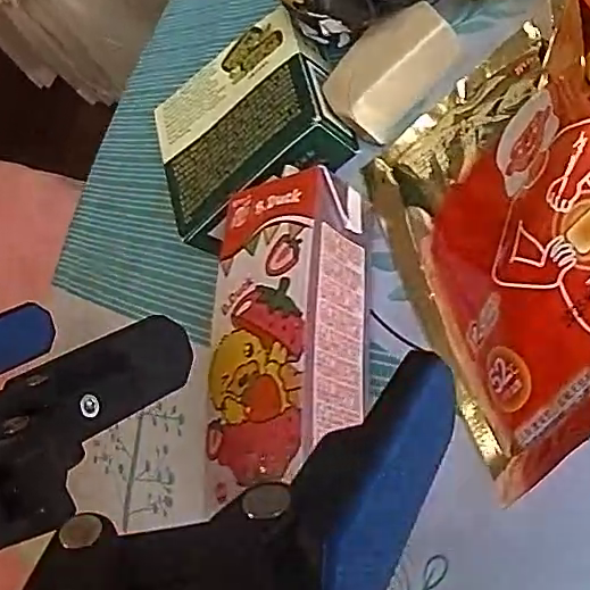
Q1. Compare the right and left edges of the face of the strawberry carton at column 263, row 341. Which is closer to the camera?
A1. Right

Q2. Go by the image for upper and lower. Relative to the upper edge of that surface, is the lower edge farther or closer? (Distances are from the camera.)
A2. Closer

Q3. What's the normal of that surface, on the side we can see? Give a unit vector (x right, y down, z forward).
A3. [-0.66, -0.33, -0.68]

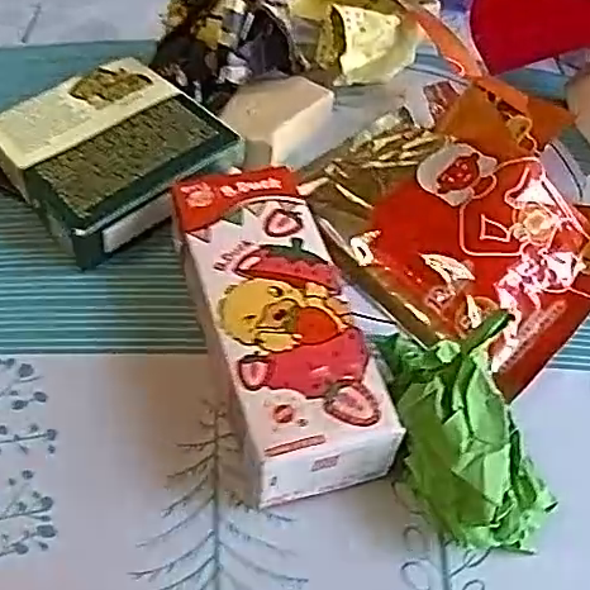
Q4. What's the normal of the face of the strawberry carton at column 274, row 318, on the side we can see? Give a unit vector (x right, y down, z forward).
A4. [0.03, -0.61, -0.79]

